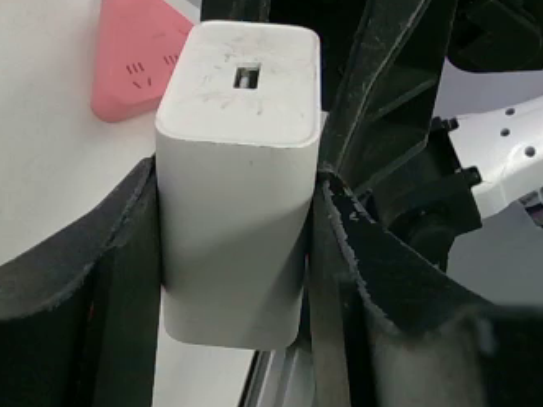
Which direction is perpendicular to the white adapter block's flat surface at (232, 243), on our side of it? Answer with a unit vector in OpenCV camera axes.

[-0.05, 0.63, -0.78]

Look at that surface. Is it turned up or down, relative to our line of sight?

down

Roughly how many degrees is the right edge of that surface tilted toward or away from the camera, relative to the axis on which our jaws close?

toward the camera by 2 deg

